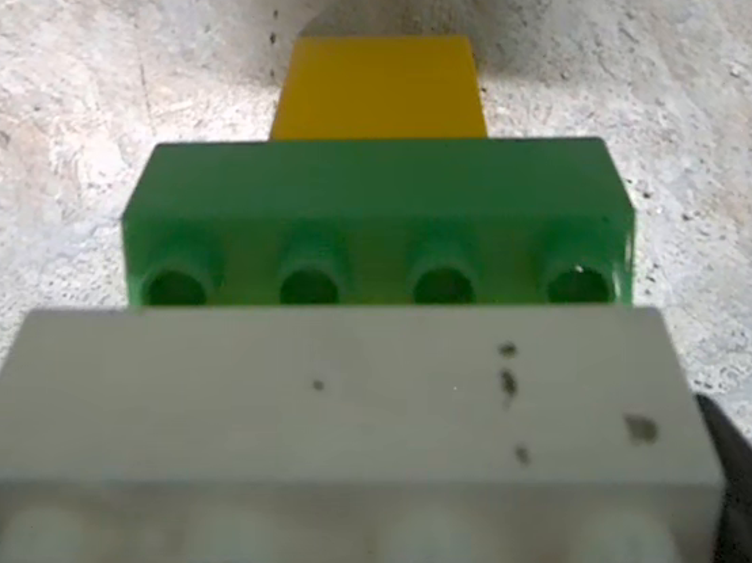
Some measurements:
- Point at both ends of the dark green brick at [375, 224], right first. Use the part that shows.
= [634, 222] and [122, 225]
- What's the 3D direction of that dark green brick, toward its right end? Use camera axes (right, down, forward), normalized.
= (1.00, -0.01, 0.04)
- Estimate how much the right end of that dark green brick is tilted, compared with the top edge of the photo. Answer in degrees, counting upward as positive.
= 0
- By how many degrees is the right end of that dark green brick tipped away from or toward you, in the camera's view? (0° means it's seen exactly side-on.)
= away by 2°
